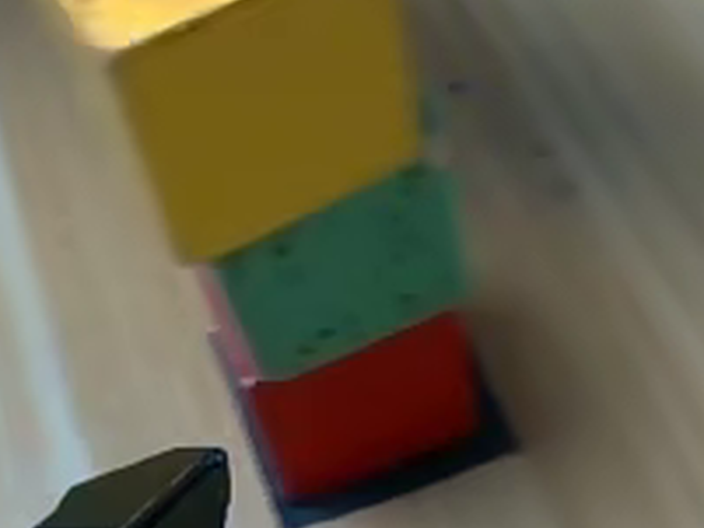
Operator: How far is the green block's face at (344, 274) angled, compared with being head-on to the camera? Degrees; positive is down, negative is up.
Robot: 43
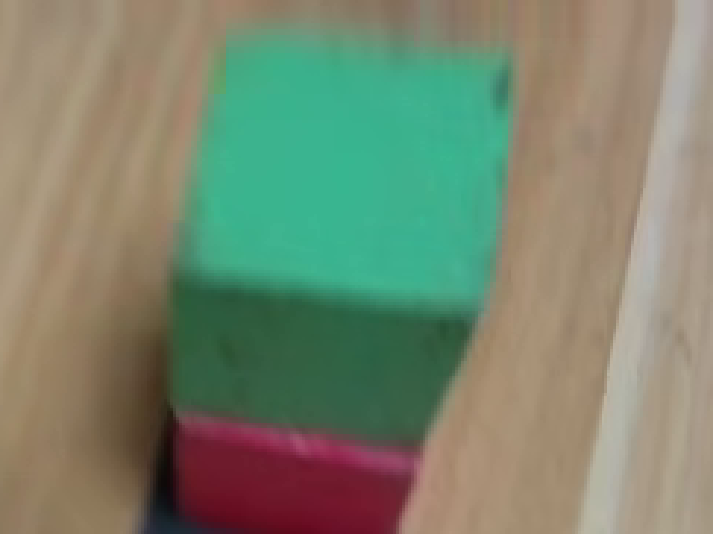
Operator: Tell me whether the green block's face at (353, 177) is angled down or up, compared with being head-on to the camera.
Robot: Up
